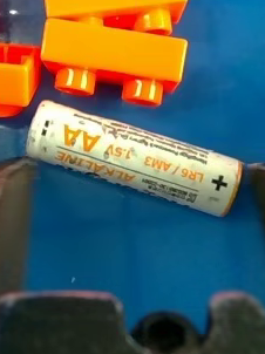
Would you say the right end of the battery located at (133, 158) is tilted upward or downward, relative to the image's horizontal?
down
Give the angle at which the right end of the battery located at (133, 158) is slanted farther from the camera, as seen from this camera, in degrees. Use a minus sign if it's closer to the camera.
5
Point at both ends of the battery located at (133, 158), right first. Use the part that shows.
(237, 190) and (30, 127)
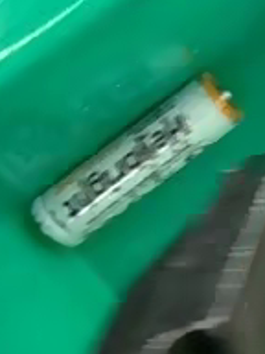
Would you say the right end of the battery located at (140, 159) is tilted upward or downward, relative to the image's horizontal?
up
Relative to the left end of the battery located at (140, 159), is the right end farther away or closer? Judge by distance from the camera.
closer
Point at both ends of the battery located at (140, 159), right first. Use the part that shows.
(228, 94) and (44, 231)
